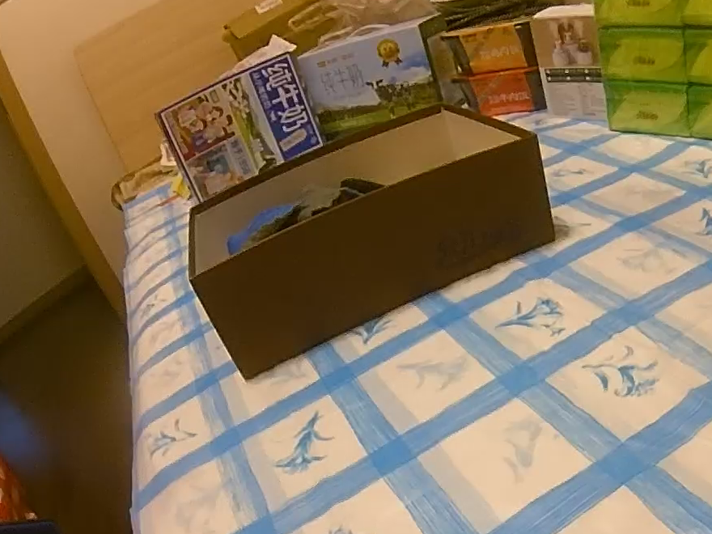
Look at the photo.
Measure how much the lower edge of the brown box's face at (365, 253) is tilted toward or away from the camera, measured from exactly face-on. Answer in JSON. {"direction": "away", "degrees": 20}
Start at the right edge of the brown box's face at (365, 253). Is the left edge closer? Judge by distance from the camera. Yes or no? yes
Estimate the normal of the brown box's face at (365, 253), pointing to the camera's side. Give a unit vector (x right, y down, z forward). x=0.24, y=0.35, z=-0.90
